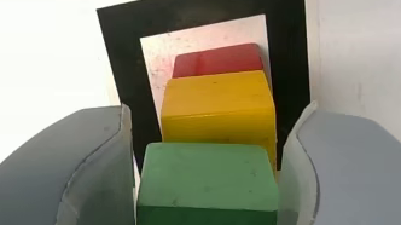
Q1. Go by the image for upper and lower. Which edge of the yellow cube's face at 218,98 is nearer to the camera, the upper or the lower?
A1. lower

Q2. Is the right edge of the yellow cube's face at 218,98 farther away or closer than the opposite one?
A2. closer

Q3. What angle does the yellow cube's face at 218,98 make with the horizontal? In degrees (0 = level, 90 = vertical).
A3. 88 degrees

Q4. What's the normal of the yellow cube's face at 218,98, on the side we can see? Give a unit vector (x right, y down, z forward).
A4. (-0.10, -0.89, -0.45)

